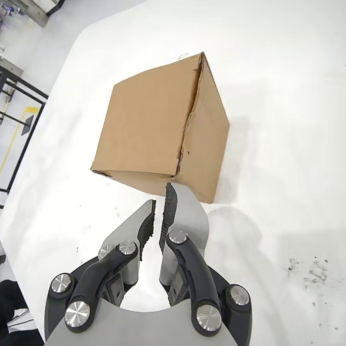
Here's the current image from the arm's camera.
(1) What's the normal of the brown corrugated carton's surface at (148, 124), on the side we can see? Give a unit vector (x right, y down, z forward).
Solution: [-0.45, -0.28, -0.85]
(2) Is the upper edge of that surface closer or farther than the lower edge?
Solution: Farther
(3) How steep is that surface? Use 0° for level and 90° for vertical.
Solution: 2 degrees
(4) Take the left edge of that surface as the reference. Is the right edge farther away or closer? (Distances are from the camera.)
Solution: Closer
